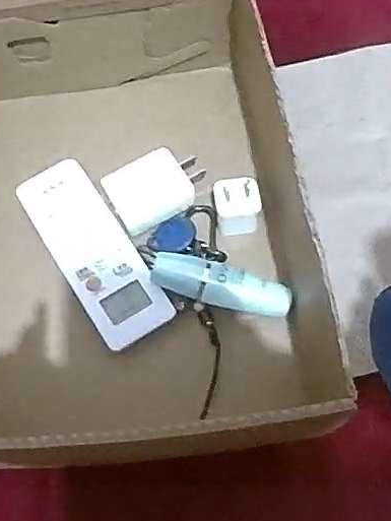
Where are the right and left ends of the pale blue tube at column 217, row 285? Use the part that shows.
column 291, row 305 and column 143, row 263
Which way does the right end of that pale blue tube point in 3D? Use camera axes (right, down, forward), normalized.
x=0.96, y=0.29, z=0.02
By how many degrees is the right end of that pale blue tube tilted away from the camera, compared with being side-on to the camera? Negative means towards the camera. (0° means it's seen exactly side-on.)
4
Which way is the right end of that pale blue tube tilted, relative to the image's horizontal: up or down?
down
